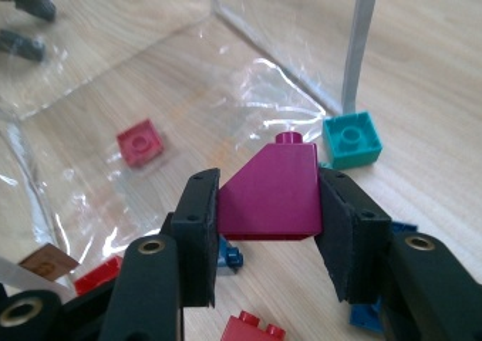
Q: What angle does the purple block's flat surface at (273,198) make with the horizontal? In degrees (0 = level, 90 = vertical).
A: 11°
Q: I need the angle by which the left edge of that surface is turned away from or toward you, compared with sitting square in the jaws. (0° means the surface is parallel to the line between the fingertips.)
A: 5° away
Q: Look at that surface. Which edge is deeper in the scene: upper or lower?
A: upper
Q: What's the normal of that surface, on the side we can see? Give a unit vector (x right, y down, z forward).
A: x=-0.08, y=-0.30, z=-0.95
